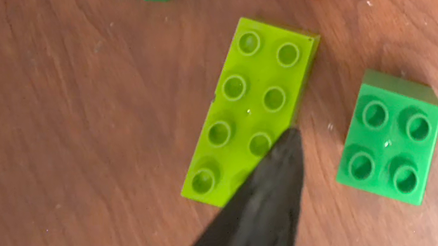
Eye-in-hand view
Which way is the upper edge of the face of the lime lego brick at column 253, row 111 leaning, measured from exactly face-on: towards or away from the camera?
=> Towards
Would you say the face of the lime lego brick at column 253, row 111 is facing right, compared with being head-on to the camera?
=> No
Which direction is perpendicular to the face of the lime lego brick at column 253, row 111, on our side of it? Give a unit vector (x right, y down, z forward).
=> [-0.35, 0.17, -0.92]
